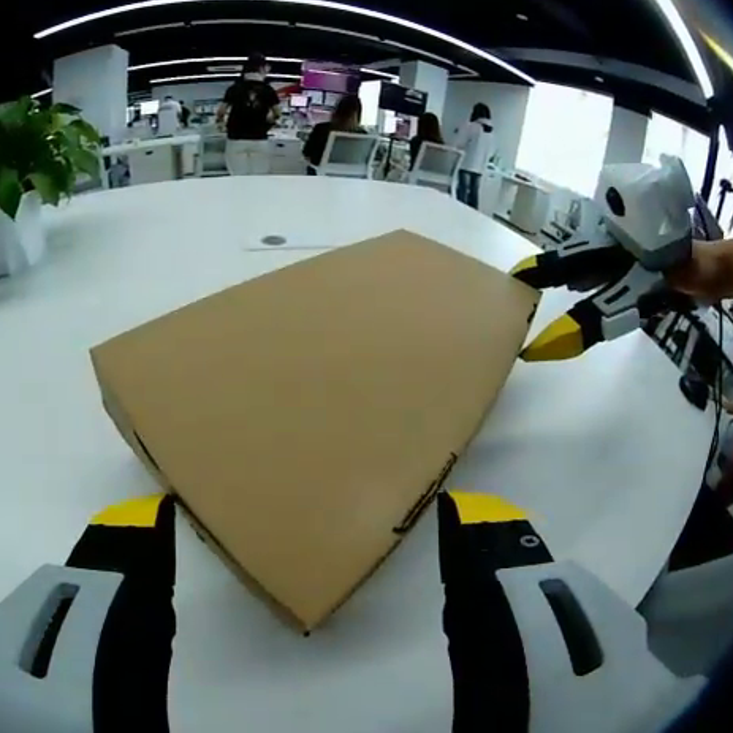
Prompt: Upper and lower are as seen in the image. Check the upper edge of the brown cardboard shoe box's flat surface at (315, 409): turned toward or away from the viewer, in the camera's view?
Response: Away from the viewer

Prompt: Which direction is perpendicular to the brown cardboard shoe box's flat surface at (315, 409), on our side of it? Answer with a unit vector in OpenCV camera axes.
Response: (0.20, -0.73, -0.65)

